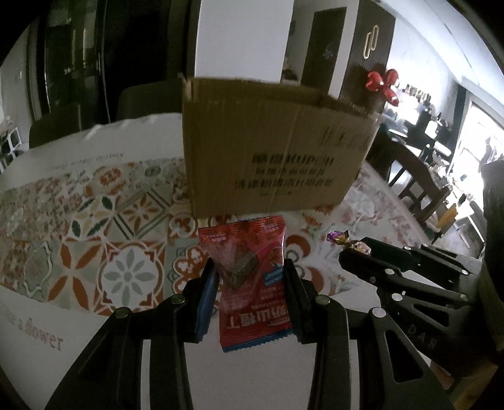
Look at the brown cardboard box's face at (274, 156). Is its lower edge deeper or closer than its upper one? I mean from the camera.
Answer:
Deeper
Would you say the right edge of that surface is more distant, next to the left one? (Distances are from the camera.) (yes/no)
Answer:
Yes
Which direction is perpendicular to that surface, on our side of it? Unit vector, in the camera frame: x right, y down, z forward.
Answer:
[0.22, 0.72, -0.66]
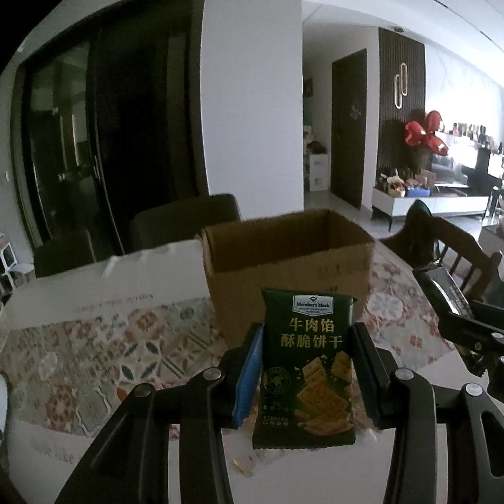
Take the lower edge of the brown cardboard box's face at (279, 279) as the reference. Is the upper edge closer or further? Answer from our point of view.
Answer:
Closer
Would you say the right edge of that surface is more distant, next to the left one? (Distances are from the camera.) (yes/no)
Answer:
Yes
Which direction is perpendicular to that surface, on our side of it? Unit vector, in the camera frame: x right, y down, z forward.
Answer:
[0.18, 0.48, -0.86]
